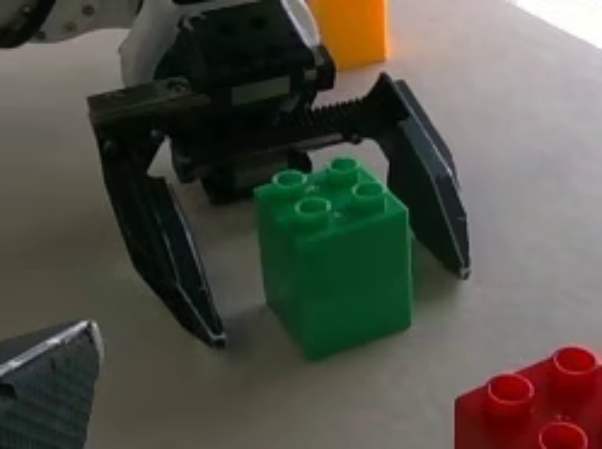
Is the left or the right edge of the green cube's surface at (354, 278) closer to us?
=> Left
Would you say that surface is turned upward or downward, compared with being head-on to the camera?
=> Down
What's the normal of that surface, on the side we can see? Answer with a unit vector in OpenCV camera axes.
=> [0.35, 0.37, -0.86]
